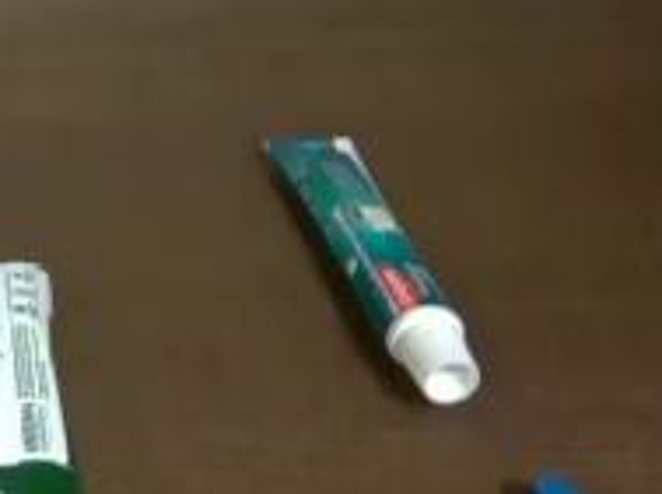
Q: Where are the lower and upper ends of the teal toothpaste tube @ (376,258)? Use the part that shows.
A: (461,400) and (296,125)
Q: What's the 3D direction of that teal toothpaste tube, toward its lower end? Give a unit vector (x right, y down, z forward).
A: (0.28, 0.56, -0.78)
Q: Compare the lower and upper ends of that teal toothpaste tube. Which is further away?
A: Upper.
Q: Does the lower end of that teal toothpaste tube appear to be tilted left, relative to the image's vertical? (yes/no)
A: No.
